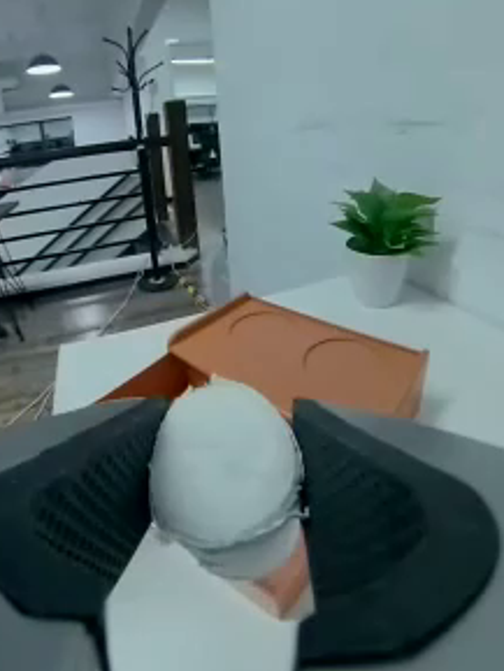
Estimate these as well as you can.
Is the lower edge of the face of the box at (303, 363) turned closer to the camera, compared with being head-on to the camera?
Yep
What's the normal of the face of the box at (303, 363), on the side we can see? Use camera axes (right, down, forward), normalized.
x=-0.06, y=-0.81, z=-0.58
